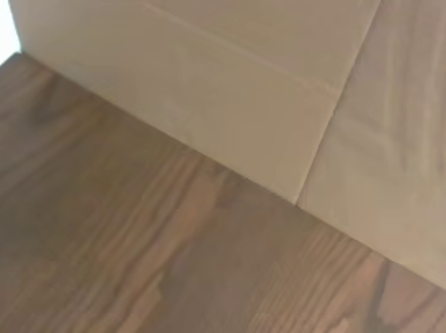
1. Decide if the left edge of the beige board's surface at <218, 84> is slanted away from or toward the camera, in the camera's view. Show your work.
Normal (right, down, forward): [-0.53, 0.65, -0.54]
Result: away
